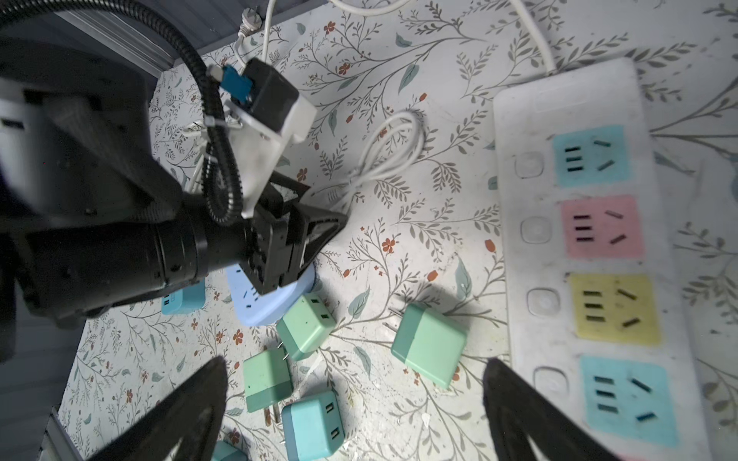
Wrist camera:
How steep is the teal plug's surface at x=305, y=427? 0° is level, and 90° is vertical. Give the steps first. Normal (right, down, forward): x=-0.42, y=-0.22, z=-0.88
Up: x=-0.43, y=-0.19, z=-0.88
Result: 2 deg
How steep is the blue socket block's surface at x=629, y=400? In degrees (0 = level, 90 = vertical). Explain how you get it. Normal (right, down, forward): x=-0.44, y=-0.19, z=-0.88
Up: x=-0.43, y=-0.19, z=-0.88
Result: 1 deg
